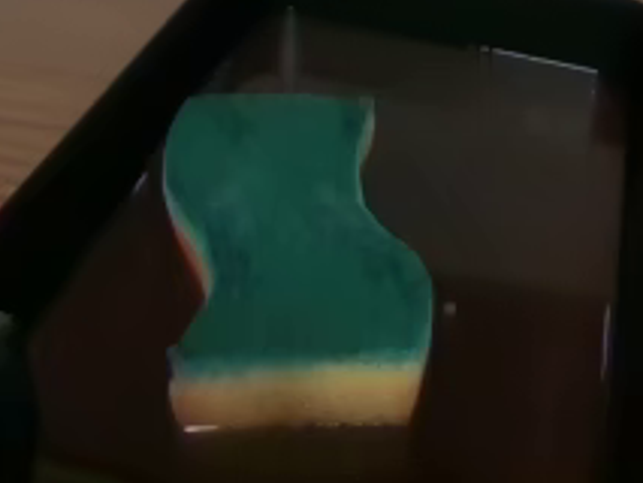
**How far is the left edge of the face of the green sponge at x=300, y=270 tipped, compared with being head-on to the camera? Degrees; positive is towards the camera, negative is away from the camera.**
2

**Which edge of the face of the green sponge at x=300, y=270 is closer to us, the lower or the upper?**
lower

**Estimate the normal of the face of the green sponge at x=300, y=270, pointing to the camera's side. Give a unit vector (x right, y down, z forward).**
(0.04, -0.70, -0.71)

